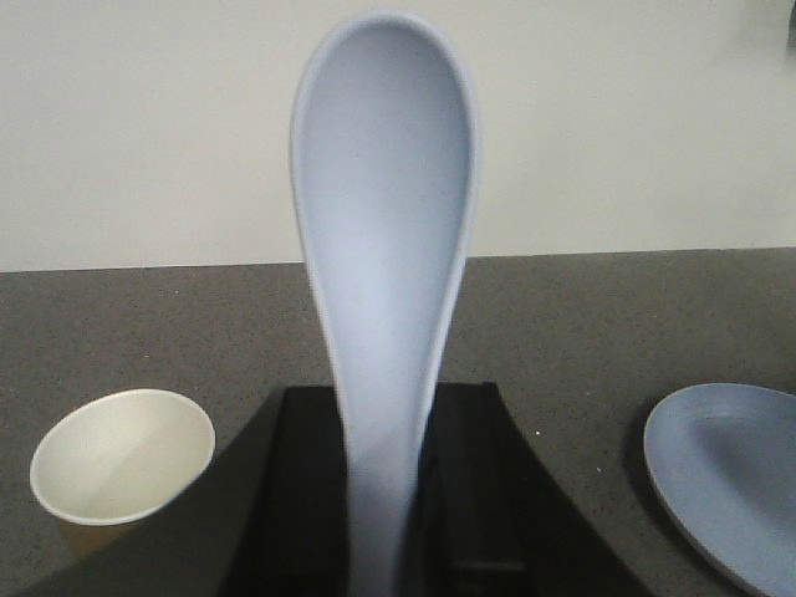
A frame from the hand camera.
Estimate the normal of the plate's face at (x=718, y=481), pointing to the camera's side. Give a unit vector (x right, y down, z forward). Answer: (0.19, -0.70, -0.69)
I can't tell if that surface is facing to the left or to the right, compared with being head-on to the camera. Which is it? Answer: to the right
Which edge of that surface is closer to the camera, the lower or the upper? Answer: the lower edge
